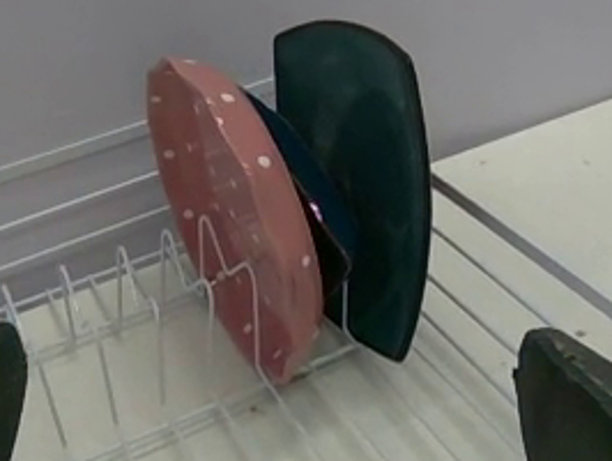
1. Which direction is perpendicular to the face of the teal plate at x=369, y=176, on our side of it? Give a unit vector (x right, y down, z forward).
(-0.92, 0.15, -0.36)
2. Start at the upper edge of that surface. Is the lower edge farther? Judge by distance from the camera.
yes
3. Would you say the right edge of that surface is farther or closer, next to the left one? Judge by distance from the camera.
closer
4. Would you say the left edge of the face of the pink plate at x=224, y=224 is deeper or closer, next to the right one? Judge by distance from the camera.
deeper
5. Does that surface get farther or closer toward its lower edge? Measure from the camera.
farther
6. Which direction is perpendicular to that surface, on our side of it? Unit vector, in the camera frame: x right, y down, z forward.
(-0.88, 0.34, -0.32)
